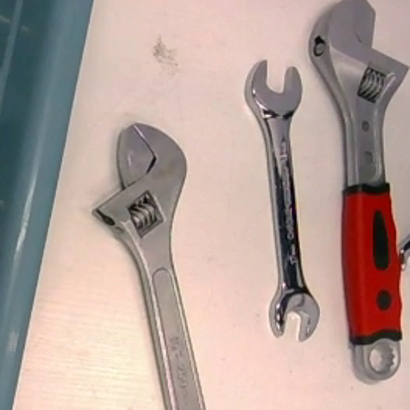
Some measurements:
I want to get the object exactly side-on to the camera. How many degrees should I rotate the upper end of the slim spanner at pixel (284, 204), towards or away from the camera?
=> Turn it towards the camera by 7 deg
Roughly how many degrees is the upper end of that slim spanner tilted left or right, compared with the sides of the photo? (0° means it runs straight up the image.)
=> Left by 4 deg
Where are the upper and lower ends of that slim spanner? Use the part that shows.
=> (272, 58) and (294, 340)
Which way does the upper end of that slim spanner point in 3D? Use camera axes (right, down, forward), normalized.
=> (-0.14, -0.98, 0.13)
